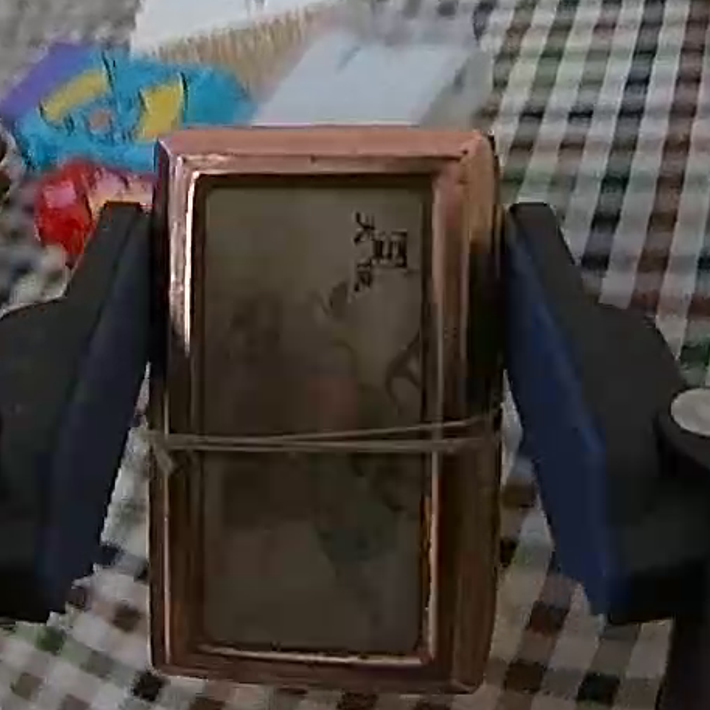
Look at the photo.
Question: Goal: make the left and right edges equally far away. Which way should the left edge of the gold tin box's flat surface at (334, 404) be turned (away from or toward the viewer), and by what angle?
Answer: Turn it toward the viewer by 5 degrees

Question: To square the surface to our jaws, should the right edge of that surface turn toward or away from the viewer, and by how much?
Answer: Turn it away from the viewer by 6 degrees

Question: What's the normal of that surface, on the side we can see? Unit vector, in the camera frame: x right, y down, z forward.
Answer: x=-0.07, y=0.07, z=-1.00

